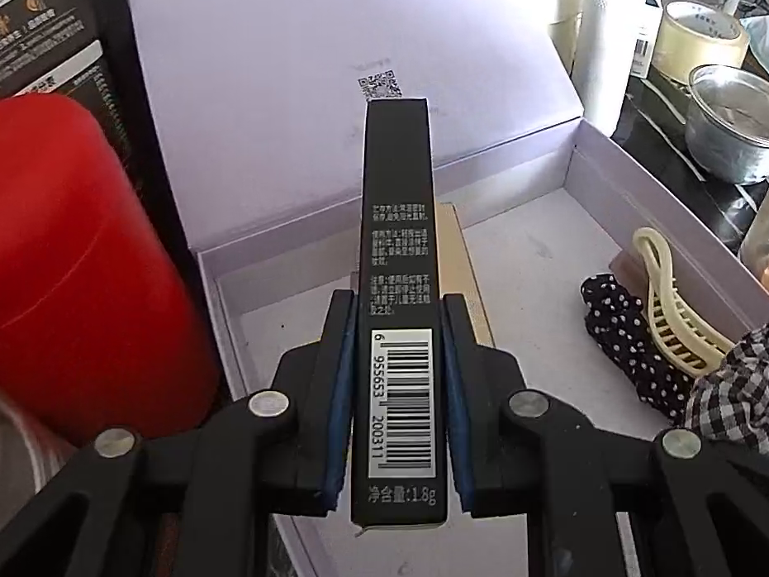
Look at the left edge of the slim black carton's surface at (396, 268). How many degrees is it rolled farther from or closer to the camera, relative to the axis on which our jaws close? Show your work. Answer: Normal (right, down, forward): [-0.05, -0.48, -0.88]
Line between the fingertips: [1.00, 0.01, 0.00]
Result: Farther by 3 degrees
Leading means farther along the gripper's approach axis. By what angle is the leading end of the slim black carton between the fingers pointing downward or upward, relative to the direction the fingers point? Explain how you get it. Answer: Ends: upper (401, 99); lower (396, 526)
Axis, lower to upper (right, down, forward): [0.02, -0.88, 0.47]
Fingers: [0.00, -0.47, 0.88]
Result: Up by 34 degrees
